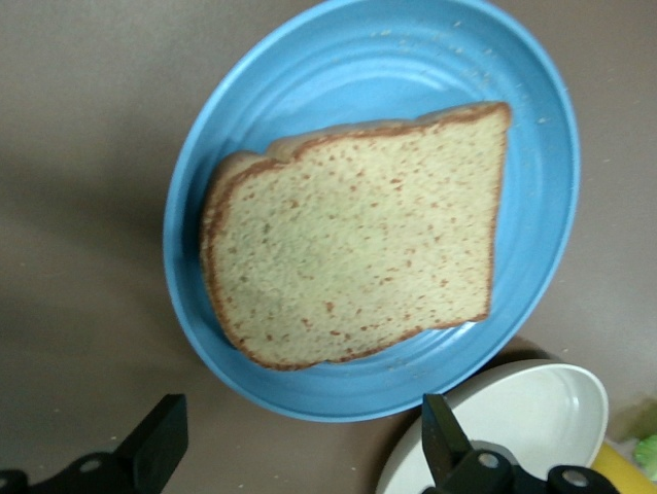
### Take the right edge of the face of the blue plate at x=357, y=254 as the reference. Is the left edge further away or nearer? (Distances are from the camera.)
nearer

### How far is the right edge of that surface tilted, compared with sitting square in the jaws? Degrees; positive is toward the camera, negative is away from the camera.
-20

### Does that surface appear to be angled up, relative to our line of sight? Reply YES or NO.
NO

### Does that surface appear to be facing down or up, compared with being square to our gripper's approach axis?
down

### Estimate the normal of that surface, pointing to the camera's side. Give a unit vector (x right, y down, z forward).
[0.35, 0.39, -0.86]

